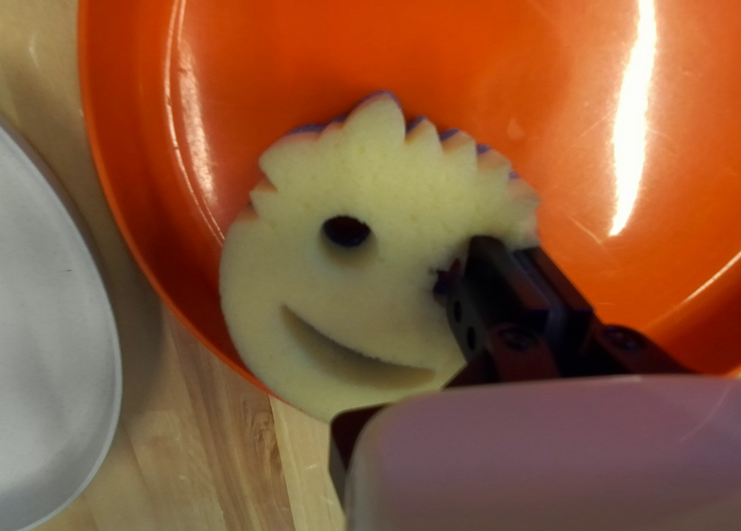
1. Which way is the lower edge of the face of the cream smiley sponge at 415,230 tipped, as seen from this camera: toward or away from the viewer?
Away
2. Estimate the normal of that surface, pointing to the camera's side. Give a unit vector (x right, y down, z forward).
(-0.06, 0.37, -0.93)
